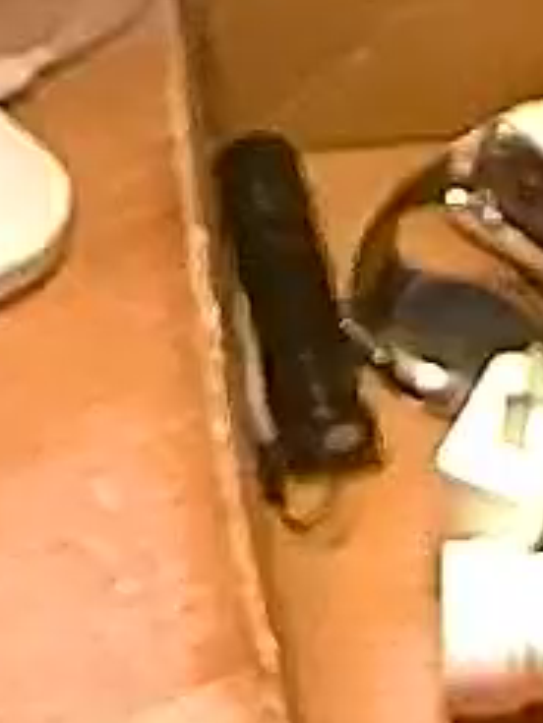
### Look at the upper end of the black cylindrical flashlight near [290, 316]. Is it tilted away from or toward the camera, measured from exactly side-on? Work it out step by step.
Ends: upper [246, 134]; lower [336, 497]
Axis, lower to upper (right, down, forward): [-0.18, -0.85, 0.50]
Result: Away

